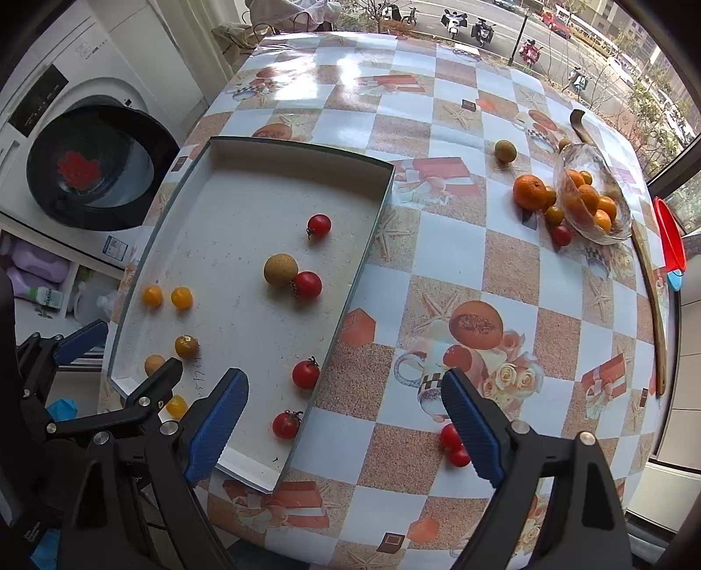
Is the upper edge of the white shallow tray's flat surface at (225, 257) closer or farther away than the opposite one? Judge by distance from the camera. Farther away.
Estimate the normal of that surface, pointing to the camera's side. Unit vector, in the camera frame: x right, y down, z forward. [-0.05, -0.25, -0.97]
